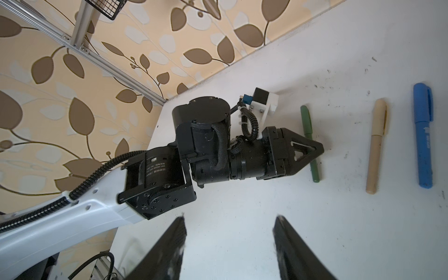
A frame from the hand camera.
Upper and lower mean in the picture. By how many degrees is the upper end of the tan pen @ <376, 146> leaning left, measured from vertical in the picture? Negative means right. -7
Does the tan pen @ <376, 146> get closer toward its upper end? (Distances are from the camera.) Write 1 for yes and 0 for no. 0
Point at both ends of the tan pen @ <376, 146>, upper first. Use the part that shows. <381, 98> and <370, 193>
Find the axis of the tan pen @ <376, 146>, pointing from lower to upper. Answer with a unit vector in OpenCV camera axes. [0.36, -0.91, 0.21]
